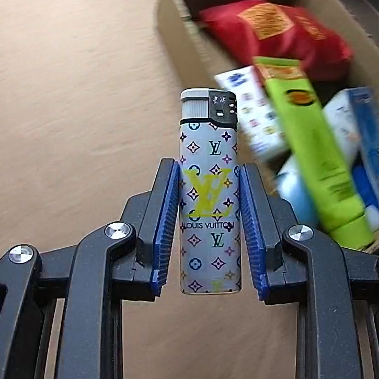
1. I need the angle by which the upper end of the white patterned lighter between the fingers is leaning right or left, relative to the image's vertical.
1° left
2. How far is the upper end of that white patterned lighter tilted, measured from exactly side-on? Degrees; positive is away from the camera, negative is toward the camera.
4
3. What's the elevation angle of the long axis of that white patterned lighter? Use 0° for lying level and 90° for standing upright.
12°
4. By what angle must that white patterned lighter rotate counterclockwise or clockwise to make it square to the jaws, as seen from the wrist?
turn it 1° clockwise
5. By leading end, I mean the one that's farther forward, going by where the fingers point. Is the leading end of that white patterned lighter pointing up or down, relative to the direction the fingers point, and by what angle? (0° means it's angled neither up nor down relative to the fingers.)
52° up
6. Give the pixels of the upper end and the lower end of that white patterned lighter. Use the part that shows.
column 209, row 89 and column 213, row 294
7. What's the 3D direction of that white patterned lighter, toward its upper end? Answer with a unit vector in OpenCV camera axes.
x=0.00, y=-1.00, z=0.08
